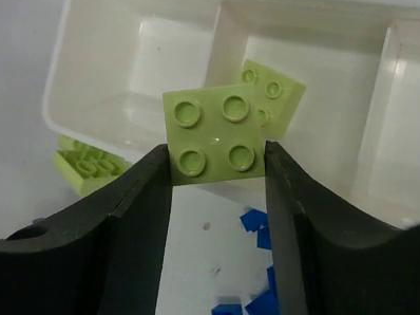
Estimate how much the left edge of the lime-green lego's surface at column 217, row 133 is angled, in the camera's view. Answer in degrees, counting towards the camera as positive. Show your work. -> Normal (right, down, forward): (-0.04, -0.02, -1.00)
Result: -1
